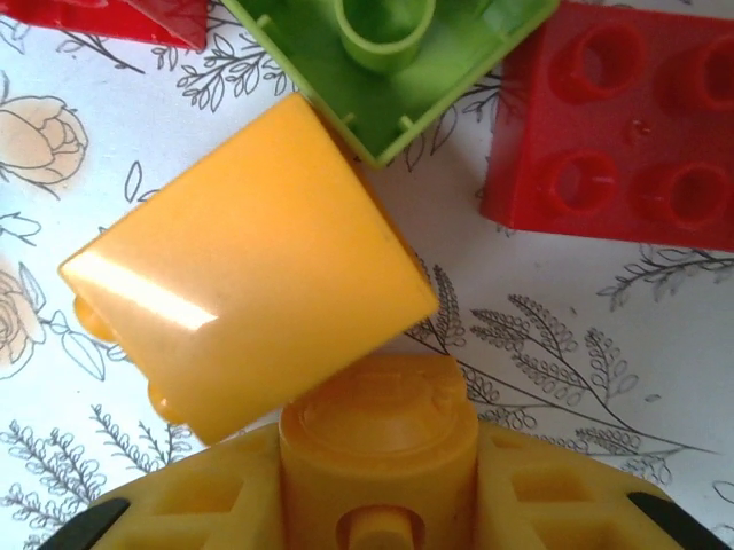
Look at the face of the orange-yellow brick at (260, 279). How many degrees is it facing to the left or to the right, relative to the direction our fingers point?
0°
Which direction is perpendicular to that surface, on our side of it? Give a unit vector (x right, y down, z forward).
(0.00, 0.22, -0.98)
